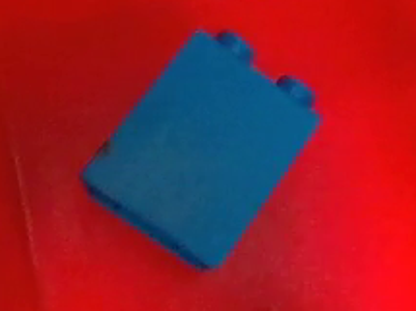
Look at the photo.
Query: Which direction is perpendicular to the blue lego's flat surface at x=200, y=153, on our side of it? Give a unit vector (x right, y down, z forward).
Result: (0.10, -0.14, -0.99)
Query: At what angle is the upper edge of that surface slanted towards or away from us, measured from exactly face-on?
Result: 8 degrees away
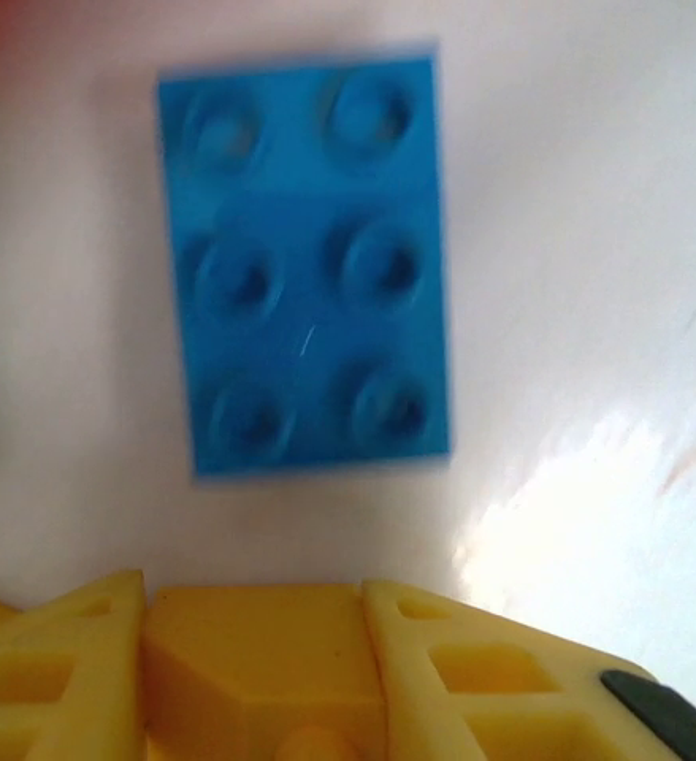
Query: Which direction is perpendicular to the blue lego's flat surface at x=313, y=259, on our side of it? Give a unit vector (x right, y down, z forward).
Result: (0.10, 0.12, -0.99)
